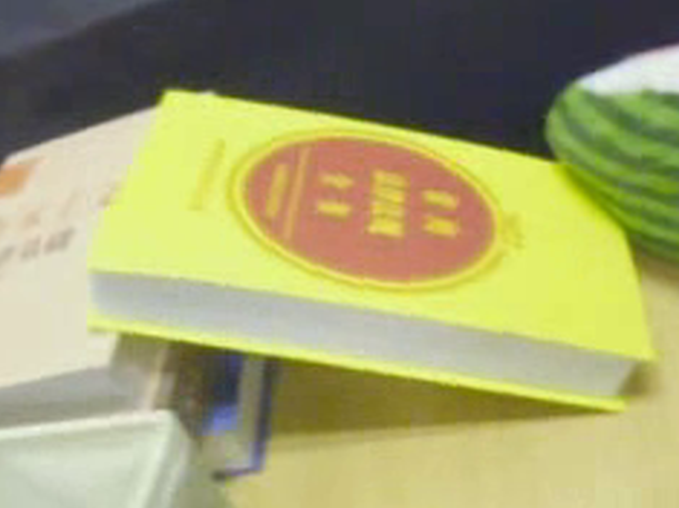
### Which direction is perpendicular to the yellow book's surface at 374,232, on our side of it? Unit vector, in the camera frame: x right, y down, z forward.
(0.18, -0.75, -0.64)

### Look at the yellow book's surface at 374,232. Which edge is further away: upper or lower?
upper

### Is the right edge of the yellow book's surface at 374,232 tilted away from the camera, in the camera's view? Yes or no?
yes

